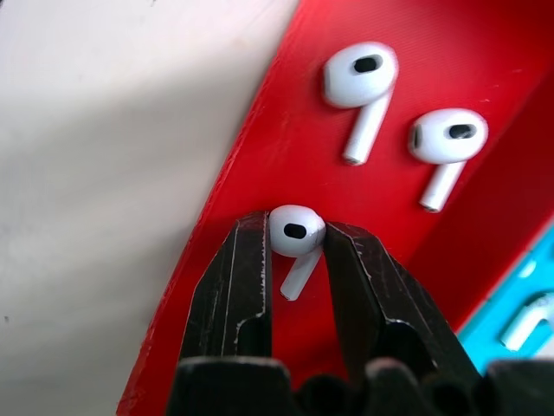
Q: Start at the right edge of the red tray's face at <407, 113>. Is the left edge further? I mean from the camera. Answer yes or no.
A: No.
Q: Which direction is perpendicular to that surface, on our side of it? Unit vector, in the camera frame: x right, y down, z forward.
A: [0.08, 0.36, -0.93]
